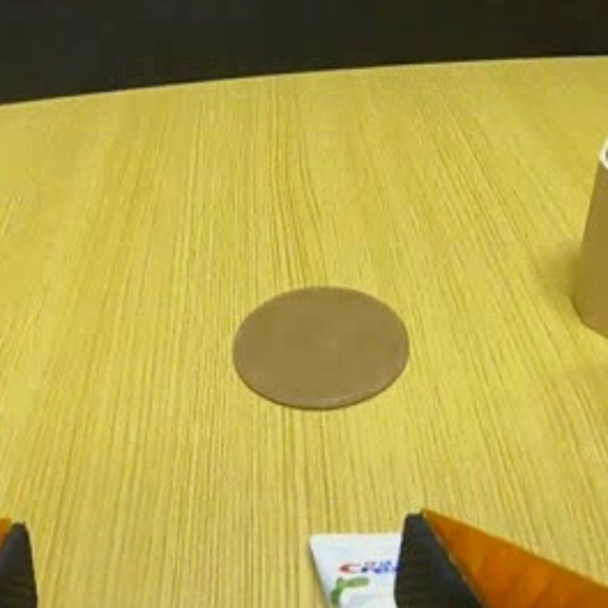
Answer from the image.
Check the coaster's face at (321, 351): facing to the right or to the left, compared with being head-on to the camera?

Left.

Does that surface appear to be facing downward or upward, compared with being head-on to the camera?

Up.

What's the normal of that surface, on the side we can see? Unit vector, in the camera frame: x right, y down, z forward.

(-0.14, -0.67, -0.73)

